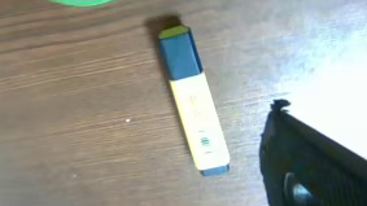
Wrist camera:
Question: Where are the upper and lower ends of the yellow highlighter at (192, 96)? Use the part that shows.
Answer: (172, 27) and (215, 173)

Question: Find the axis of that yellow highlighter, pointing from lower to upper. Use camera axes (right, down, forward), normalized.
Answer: [-0.23, -0.85, -0.48]

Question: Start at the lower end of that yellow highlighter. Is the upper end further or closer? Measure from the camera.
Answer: Closer

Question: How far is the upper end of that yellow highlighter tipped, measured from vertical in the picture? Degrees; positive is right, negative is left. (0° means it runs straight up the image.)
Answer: -16

